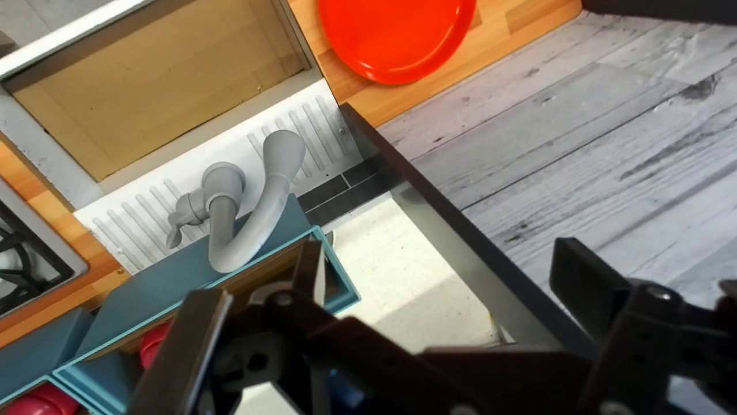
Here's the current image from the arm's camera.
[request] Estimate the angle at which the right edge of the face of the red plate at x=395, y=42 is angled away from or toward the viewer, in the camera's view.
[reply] 18° away.
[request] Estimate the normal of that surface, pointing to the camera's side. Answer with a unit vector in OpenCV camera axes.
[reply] [0.26, 0.40, -0.88]
